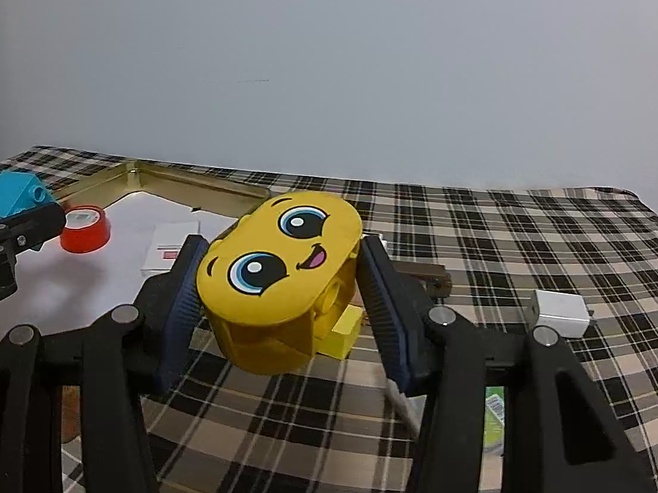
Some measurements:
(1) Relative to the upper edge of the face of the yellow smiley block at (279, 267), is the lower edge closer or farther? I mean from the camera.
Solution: Closer.
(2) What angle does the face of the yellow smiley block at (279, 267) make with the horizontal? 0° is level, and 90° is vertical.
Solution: 13°.
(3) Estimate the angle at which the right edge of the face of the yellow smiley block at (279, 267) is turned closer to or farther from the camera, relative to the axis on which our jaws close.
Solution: 3° closer.
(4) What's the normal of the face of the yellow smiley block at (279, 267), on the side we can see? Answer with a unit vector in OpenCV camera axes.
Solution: x=0.03, y=-0.72, z=-0.69
